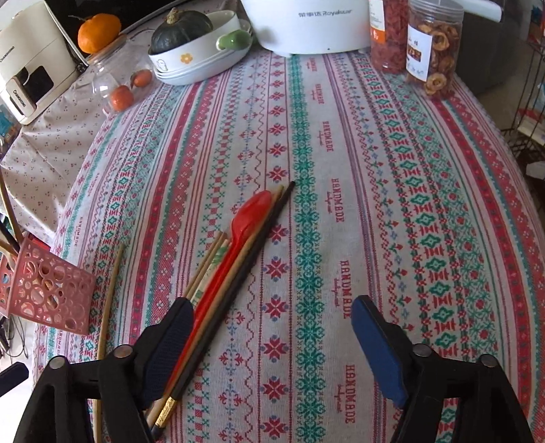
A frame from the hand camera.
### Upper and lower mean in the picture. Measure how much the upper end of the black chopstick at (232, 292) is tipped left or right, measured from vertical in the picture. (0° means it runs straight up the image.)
29° right

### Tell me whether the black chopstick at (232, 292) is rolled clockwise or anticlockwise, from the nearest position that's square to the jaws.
clockwise

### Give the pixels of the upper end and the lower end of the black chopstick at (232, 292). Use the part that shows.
(293, 181) and (172, 401)

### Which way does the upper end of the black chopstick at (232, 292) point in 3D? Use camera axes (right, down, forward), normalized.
x=0.45, y=-0.83, z=0.33

